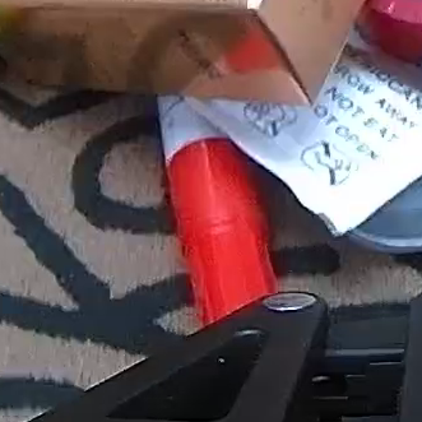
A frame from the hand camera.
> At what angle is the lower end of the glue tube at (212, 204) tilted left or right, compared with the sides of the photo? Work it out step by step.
Ends: lower (247, 313); upper (181, 93)
Result: Right by 17 degrees
